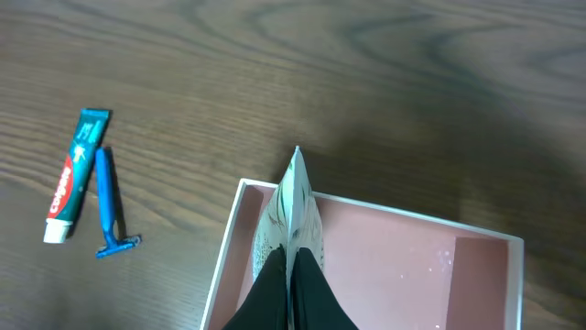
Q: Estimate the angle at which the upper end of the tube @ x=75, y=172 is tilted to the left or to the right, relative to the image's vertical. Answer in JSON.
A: {"direction": "right", "degrees": 17}
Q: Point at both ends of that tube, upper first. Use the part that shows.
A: x=95, y=106 and x=54, y=243
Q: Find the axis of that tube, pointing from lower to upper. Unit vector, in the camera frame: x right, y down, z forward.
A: x=0.10, y=-0.96, z=0.26
